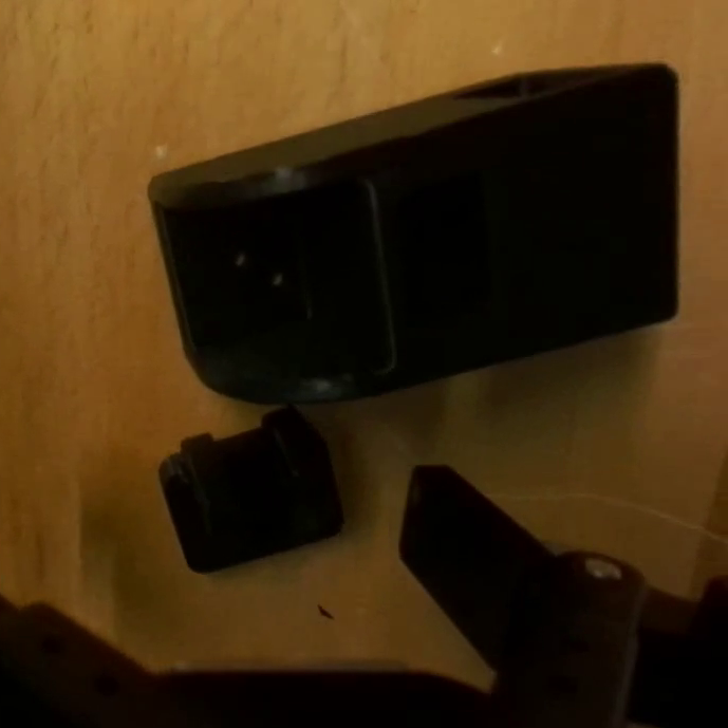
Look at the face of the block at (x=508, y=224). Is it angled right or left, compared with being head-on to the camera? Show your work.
Normal (right, down, forward): (0.40, 0.32, -0.86)
Result: Right.
